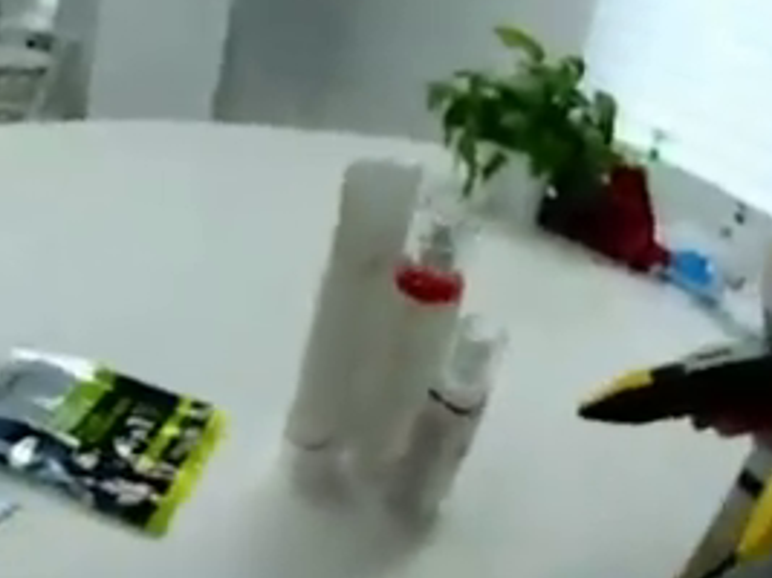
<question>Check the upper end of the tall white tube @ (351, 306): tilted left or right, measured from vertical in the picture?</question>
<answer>right</answer>
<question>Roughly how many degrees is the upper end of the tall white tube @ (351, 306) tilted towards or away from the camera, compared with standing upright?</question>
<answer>away from the camera by 3 degrees</answer>
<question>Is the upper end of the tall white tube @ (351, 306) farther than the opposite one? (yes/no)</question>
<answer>no</answer>
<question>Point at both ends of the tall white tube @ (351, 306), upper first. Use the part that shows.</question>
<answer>(388, 158) and (310, 452)</answer>
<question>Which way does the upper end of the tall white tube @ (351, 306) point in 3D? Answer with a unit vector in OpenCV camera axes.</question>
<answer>[0.26, -0.91, -0.33]</answer>
